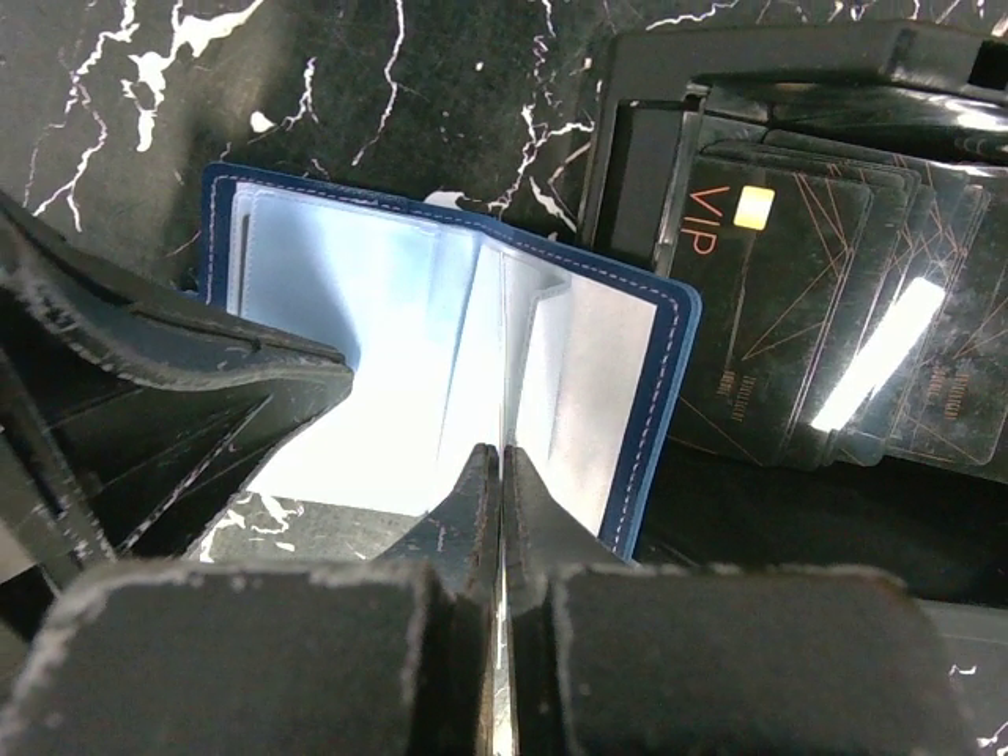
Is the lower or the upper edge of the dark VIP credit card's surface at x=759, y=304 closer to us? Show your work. Normal (right, down, forward): [-0.25, 0.29, -0.92]
Result: the upper edge
